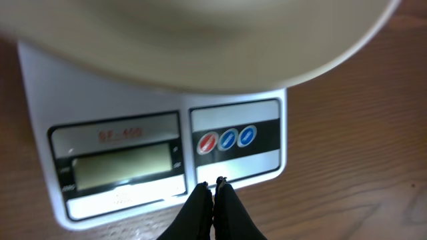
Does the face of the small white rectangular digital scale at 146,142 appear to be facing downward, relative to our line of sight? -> Yes.
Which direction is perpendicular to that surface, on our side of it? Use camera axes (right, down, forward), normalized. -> [0.35, 0.13, -0.93]
